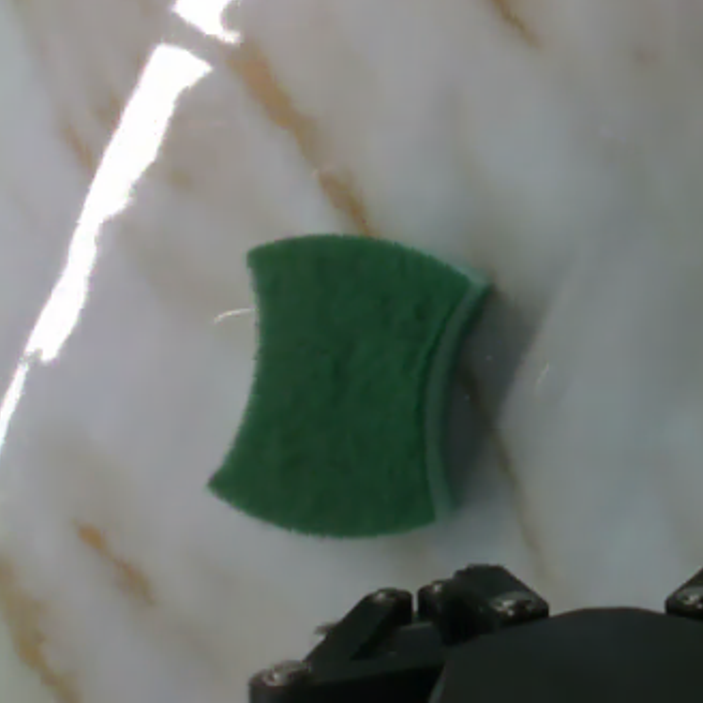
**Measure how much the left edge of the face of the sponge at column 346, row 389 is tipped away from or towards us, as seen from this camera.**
23 deg away

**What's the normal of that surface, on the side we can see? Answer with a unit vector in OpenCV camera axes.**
x=-0.39, y=-0.02, z=-0.92

